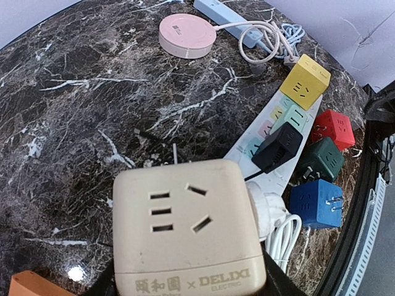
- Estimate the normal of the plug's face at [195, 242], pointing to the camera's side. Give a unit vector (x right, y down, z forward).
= [0.03, -0.55, -0.83]
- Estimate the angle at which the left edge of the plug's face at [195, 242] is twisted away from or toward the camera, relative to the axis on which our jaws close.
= 2° toward the camera.
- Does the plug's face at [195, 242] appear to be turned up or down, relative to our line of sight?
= Up.
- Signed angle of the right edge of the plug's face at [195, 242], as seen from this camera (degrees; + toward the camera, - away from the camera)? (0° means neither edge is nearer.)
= -2
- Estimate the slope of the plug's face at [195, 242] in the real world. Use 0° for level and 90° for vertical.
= 18°.
